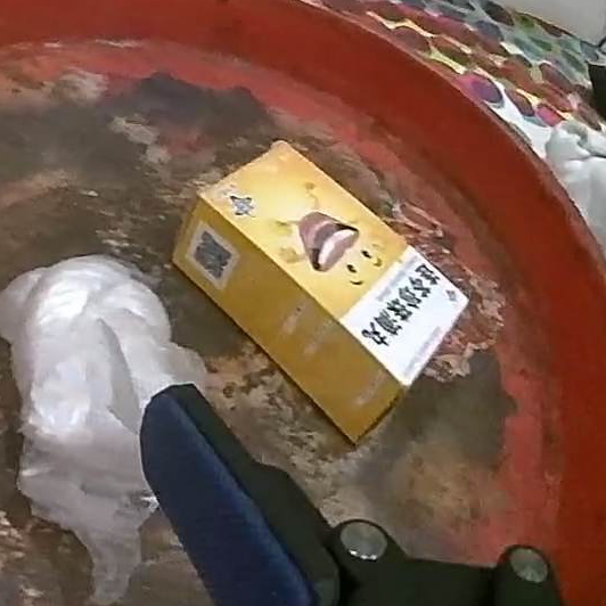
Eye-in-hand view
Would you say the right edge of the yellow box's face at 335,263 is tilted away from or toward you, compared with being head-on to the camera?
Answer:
away from me
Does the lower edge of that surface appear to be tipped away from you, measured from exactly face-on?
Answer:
nope
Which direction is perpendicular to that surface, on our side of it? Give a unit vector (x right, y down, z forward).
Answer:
x=0.40, y=-0.62, z=-0.67
